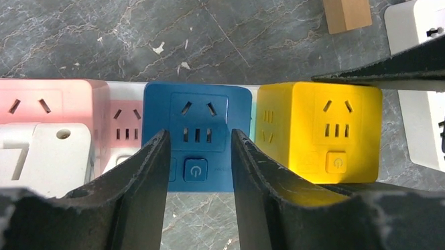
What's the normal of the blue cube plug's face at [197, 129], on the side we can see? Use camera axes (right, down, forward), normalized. x=0.22, y=0.16, z=-0.96
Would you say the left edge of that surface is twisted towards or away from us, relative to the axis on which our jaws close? towards
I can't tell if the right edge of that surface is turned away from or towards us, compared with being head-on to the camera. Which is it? away
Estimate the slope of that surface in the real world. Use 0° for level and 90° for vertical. 1 degree
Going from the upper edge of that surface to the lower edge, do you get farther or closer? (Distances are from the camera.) farther
